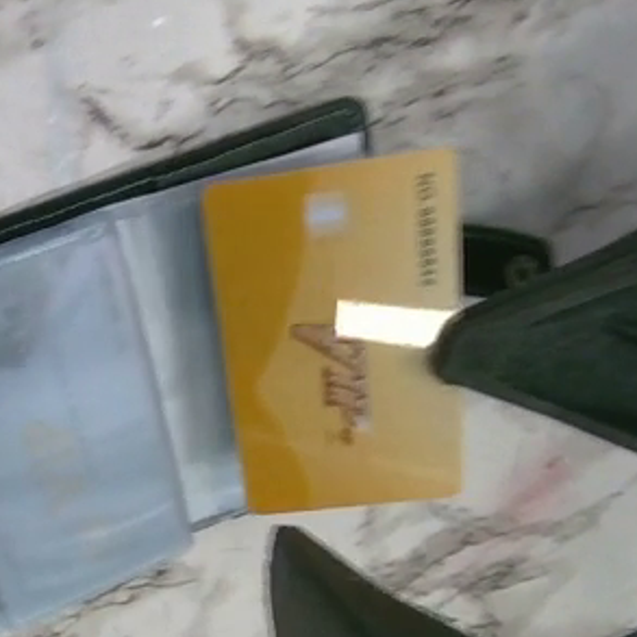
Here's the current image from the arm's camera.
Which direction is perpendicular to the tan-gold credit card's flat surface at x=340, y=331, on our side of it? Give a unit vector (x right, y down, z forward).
x=0.07, y=0.30, z=-0.95

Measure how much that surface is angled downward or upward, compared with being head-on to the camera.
downward by 18°

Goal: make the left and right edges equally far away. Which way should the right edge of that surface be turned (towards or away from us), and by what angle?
turn it towards us by 6°

